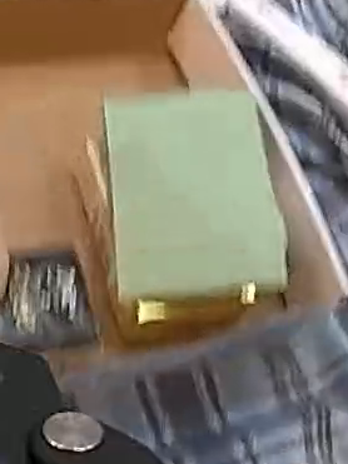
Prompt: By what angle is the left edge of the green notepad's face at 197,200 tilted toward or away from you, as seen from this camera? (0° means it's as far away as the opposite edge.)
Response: Toward by 8 deg.

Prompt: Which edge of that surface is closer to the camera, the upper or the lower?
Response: Lower.

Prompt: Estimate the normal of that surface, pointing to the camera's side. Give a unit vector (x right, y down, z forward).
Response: [0.10, -0.42, -0.90]

